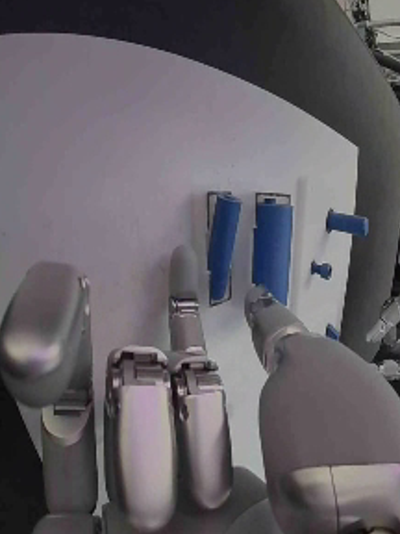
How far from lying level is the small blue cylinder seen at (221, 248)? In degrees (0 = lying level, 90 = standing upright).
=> 15 deg
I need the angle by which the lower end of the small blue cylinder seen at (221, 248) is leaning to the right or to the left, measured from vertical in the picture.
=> to the left by 8 deg
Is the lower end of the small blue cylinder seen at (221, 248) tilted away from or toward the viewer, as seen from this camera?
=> away from the viewer
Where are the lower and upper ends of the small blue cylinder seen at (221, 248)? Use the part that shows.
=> (214, 301) and (229, 194)
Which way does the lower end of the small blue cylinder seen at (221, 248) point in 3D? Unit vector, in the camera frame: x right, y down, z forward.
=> (-0.11, 0.91, 0.41)
